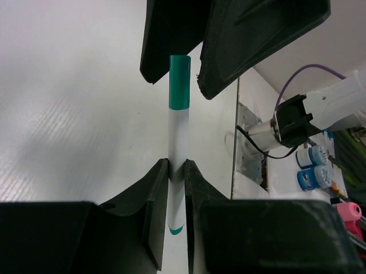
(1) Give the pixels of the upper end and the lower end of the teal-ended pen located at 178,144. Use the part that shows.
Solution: 181,55 and 175,234
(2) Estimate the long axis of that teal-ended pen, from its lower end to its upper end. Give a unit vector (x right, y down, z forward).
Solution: (0.04, -0.93, -0.37)
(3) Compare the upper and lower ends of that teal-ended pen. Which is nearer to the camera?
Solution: The upper end.
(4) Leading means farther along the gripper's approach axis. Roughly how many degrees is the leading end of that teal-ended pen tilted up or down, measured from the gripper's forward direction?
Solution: 62 degrees up.
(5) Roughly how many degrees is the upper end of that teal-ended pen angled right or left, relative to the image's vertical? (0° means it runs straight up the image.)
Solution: 2 degrees right.
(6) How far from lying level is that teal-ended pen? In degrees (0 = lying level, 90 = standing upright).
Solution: 37 degrees.
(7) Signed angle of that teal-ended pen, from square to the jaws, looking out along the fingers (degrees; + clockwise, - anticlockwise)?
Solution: 3
